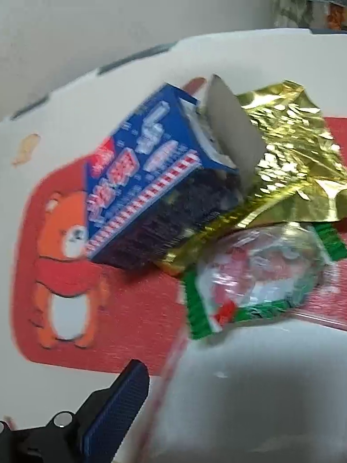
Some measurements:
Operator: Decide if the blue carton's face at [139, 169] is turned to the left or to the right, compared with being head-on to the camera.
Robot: Left
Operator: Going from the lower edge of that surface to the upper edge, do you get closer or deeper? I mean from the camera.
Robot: Deeper
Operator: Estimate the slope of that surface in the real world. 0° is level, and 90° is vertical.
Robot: 20°
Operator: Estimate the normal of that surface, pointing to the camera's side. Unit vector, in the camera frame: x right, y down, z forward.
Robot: (-0.66, -0.23, -0.71)
